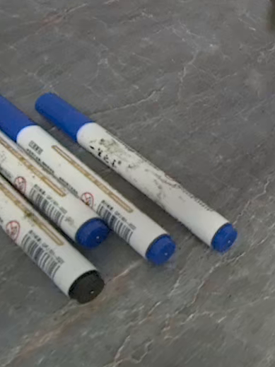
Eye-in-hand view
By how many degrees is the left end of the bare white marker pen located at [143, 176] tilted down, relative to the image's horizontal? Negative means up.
-37

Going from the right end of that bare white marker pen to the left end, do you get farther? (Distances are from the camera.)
Yes.

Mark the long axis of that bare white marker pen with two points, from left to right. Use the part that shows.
[40, 97] and [233, 244]

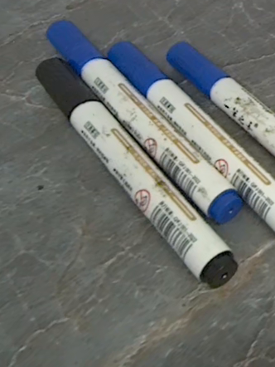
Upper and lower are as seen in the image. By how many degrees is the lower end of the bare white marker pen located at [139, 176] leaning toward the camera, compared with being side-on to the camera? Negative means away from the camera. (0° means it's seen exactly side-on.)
40

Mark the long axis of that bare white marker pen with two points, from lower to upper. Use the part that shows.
[226, 281] and [43, 61]

